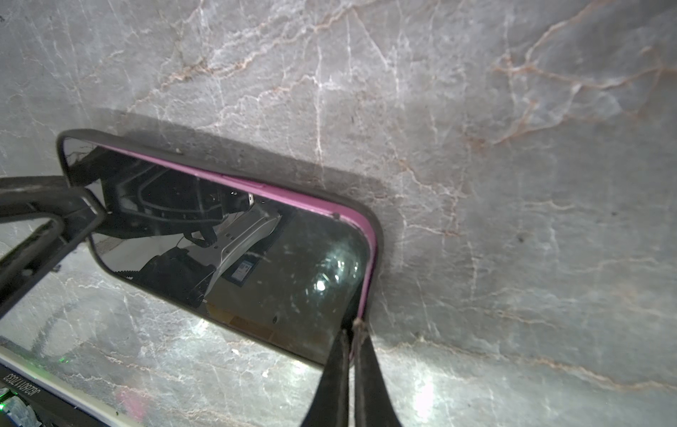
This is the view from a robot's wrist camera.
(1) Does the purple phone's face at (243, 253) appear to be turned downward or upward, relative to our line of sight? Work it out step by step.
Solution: Normal (right, down, forward): (-0.30, 0.30, -0.90)
Result: down
